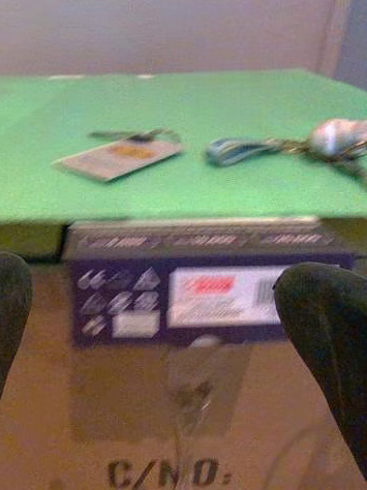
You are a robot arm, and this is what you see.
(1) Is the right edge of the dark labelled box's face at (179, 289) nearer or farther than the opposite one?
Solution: farther
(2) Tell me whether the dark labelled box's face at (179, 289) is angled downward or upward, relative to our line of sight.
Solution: down
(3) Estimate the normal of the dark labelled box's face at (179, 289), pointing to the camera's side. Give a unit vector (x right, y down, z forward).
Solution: [0.16, 0.32, -0.93]
